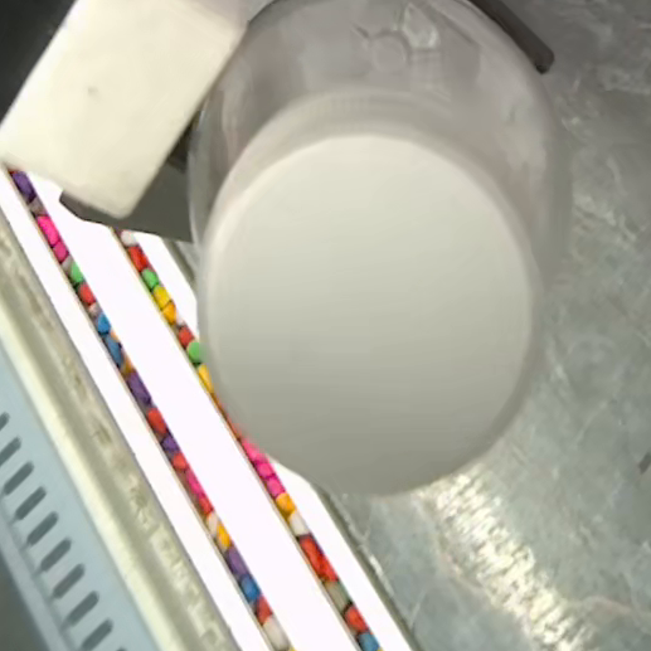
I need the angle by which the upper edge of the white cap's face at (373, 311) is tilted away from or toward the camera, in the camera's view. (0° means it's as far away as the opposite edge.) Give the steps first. Normal (right, down, forward): x=-0.11, y=0.57, z=-0.82
Result: Toward the camera by 34°
